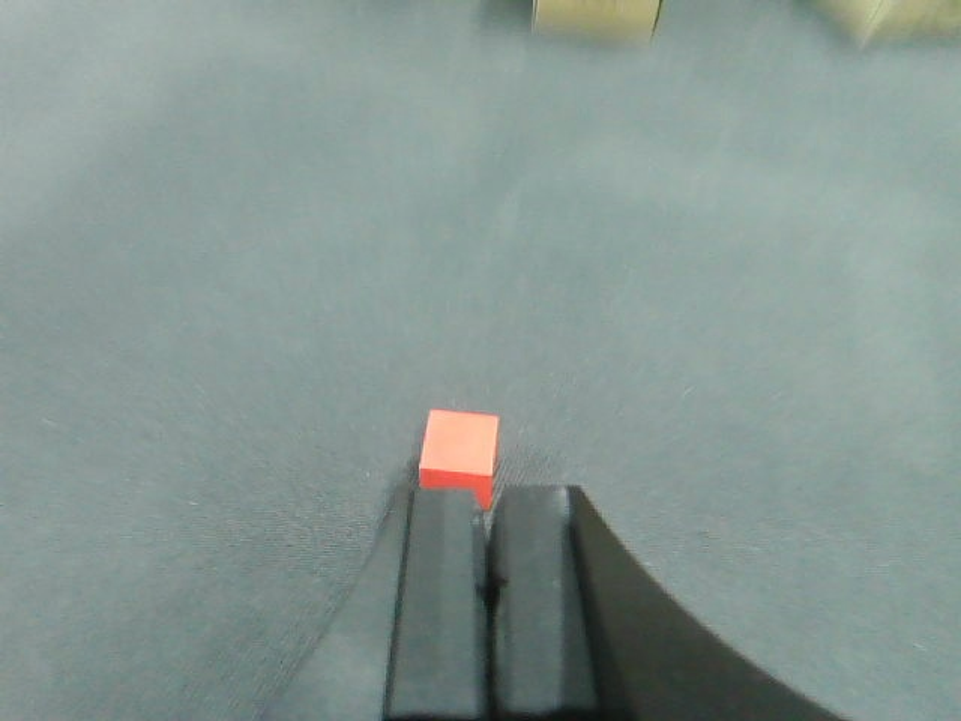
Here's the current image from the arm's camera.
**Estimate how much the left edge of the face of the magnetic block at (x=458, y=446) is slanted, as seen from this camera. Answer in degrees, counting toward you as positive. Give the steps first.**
Normal (right, down, forward): (0.04, -0.63, -0.78)
Result: 1

